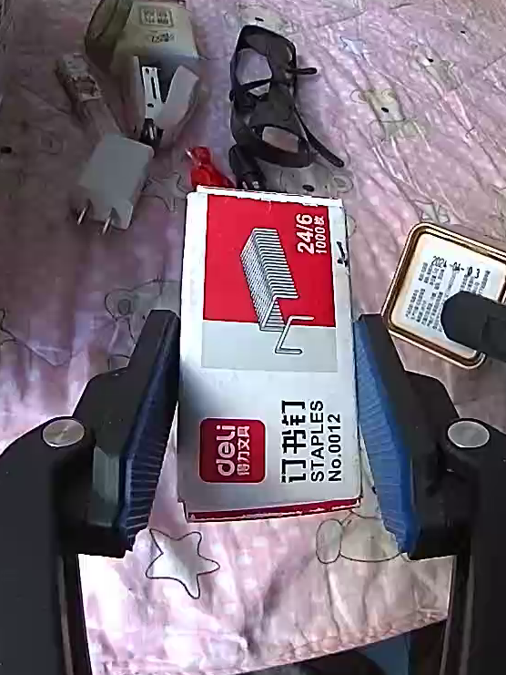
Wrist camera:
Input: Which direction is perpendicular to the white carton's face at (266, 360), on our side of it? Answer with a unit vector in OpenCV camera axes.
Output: (0.16, -0.21, -0.96)
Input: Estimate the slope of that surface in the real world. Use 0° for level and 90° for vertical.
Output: 18°
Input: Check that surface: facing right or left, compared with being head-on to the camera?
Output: Right
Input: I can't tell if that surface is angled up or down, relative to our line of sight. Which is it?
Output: Up
